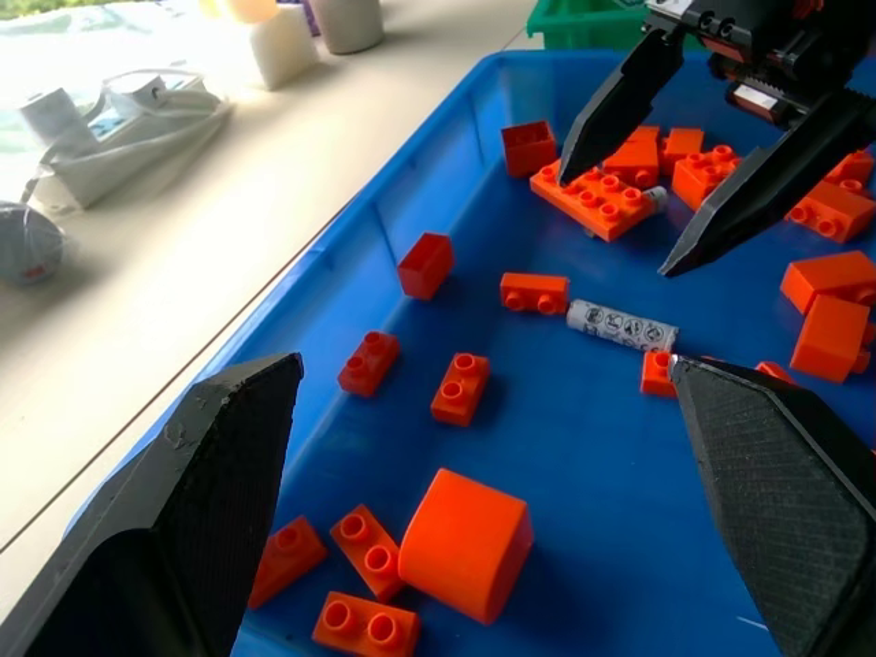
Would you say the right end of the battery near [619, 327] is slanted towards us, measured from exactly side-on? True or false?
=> True.
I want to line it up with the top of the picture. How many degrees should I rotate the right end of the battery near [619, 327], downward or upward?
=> Turn it up by 17 degrees.
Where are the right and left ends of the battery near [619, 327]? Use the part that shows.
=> [674, 343] and [567, 311]
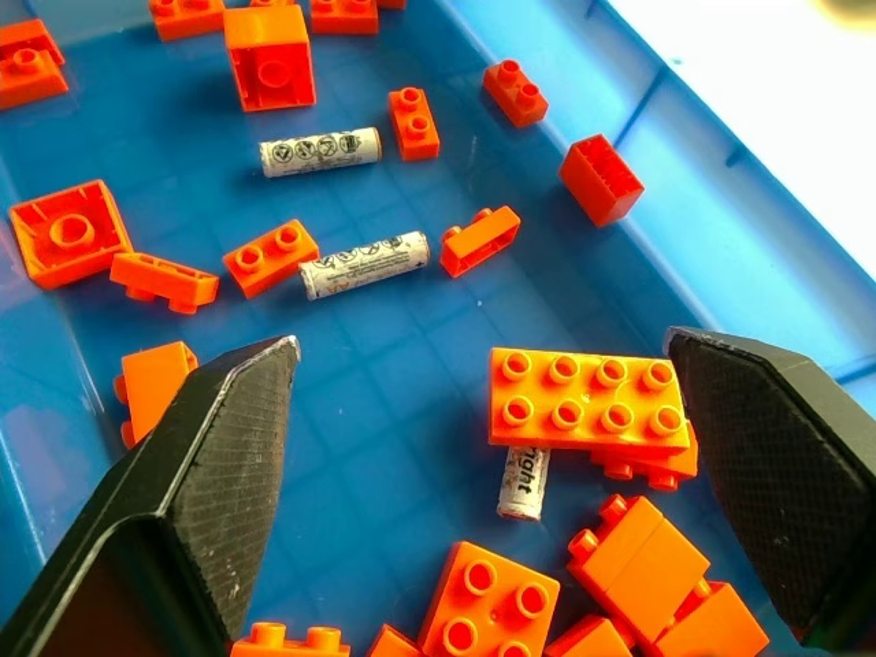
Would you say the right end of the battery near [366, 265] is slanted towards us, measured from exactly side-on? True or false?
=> False.
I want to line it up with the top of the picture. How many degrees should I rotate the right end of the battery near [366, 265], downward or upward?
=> Turn it down by 17 degrees.
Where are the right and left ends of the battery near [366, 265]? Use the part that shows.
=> [429, 246] and [303, 284]
